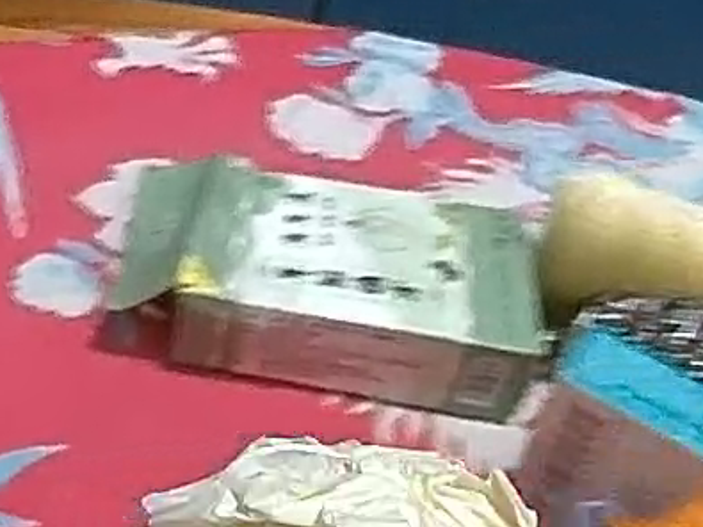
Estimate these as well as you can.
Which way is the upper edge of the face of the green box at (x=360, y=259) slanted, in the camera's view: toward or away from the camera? Away from the camera
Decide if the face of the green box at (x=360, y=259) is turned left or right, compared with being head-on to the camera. Right
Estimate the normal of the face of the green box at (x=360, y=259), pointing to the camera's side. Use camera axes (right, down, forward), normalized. [0.15, -0.76, -0.63]
